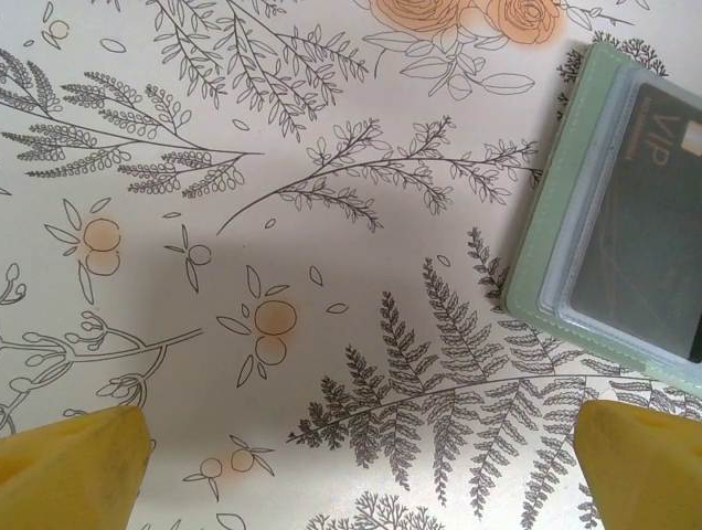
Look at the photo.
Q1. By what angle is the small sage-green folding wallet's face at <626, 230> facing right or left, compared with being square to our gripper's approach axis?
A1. right by 6°

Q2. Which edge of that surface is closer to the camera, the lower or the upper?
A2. lower

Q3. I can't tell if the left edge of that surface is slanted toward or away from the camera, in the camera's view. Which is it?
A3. toward

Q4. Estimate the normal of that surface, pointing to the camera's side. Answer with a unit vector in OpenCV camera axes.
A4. (0.08, -0.08, -0.99)

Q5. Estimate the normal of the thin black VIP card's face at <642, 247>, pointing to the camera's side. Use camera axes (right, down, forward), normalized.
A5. (0.12, -0.07, -0.99)

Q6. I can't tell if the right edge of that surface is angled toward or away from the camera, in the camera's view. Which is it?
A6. away

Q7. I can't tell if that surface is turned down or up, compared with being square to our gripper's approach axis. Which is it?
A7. up

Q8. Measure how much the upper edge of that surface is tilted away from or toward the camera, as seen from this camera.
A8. away by 8°

